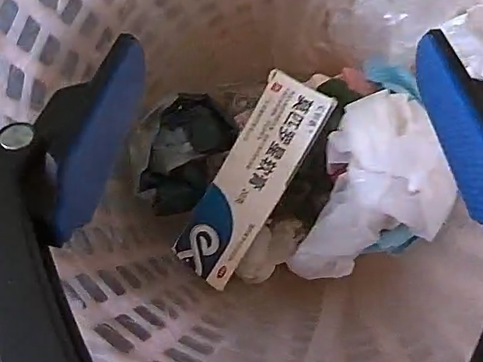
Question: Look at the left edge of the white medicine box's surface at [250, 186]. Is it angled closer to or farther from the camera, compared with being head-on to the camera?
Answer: farther from the camera

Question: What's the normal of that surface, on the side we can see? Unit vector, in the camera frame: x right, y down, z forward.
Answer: (-0.43, 0.00, -0.90)

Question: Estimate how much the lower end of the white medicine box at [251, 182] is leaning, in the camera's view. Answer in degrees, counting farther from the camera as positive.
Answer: 14

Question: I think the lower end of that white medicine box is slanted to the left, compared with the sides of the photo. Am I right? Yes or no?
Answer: yes

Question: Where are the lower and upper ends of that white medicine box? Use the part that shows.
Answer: [193, 277] and [306, 83]

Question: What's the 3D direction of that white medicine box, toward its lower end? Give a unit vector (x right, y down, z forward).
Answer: (-0.47, 0.85, 0.23)

